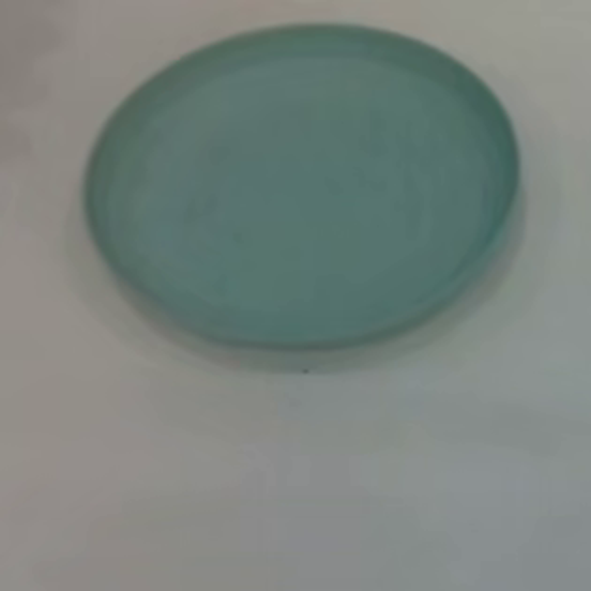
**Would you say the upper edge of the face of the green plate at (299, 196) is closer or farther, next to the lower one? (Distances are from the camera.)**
farther

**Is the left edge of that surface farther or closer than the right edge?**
farther

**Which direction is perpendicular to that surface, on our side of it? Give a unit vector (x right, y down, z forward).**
[-0.16, -0.59, -0.79]

